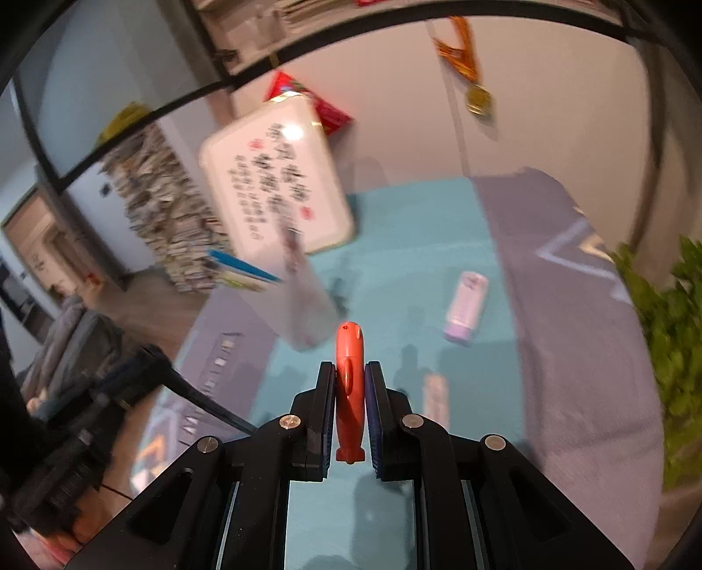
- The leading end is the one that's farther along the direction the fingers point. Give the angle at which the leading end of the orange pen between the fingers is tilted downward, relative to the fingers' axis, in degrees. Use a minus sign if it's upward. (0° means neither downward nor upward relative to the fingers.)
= -52
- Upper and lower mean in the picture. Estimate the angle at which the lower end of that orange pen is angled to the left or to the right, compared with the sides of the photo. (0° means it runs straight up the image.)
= 0°.
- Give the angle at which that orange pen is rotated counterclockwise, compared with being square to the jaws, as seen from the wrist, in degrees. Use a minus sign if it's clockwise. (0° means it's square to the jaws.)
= 0
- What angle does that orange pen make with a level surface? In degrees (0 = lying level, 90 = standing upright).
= 18°.
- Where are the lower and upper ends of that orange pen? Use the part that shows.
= (349, 463) and (350, 321)
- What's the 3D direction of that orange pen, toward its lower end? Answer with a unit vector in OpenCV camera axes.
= x=0.00, y=0.90, z=-0.44
